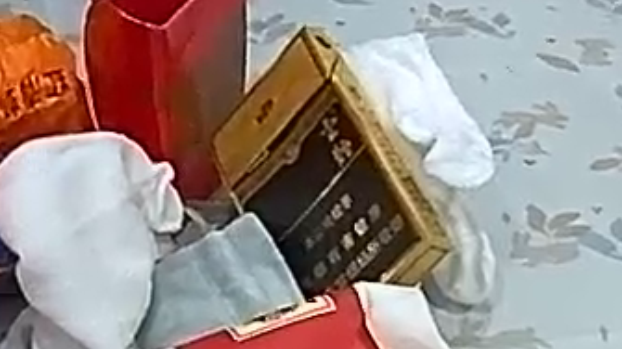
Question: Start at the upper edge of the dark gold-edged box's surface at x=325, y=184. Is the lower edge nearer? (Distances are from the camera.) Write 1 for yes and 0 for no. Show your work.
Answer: Normal (right, down, forward): x=-0.70, y=-0.19, z=-0.69
Result: 1

